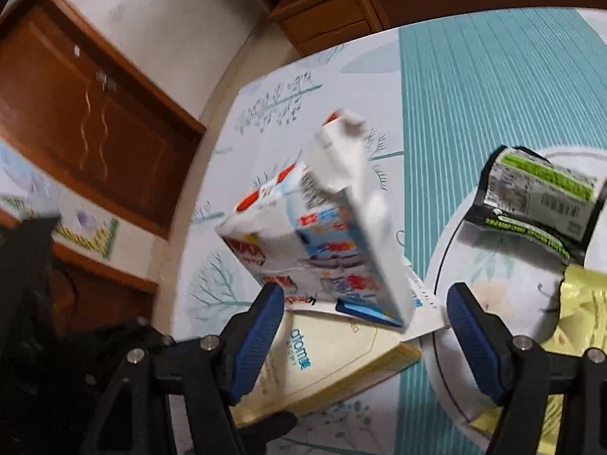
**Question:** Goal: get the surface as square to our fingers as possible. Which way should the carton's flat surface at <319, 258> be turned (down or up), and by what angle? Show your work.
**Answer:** Normal (right, down, forward): (-0.42, 0.57, -0.71)
Fingers: (0.21, -0.31, 0.93)
Result: turn it up by 19 degrees

